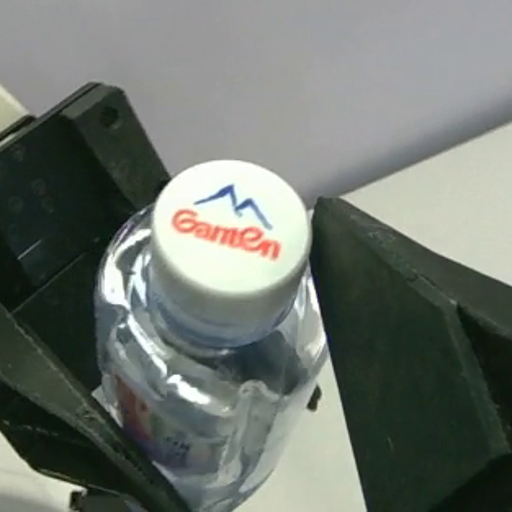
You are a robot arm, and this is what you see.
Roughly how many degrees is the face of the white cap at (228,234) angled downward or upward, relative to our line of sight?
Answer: 23 deg up
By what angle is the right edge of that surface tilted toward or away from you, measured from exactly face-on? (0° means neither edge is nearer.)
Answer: 6 deg away
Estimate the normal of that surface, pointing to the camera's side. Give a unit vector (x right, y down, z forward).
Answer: x=0.14, y=-0.36, z=-0.92
